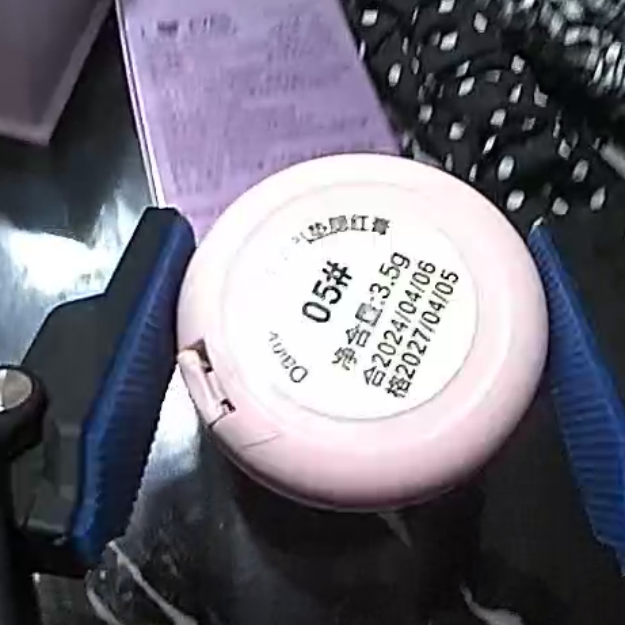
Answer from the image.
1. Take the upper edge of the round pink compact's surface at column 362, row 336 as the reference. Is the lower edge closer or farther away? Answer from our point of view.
closer
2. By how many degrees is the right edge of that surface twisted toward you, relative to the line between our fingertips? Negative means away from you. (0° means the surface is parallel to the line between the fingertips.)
-1
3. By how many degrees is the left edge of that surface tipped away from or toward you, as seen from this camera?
3 degrees toward
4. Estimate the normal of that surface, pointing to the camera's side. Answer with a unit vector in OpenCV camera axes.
[0.00, -0.30, -0.95]
